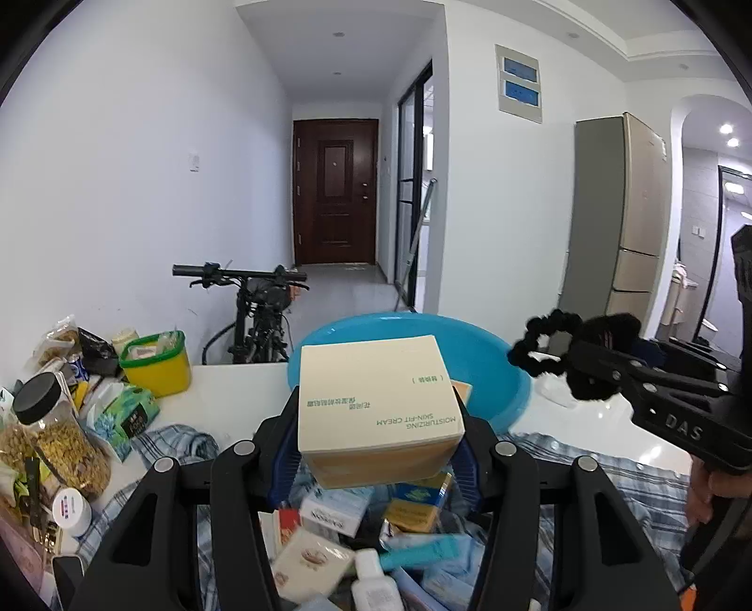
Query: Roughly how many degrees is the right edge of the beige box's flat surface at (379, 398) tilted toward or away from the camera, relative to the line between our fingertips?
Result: Away by 1°
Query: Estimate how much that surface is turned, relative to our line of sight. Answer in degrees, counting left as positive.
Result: -2
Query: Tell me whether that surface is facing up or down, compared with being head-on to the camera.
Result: Up
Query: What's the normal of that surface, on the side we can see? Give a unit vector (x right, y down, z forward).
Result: x=0.03, y=-0.73, z=-0.68
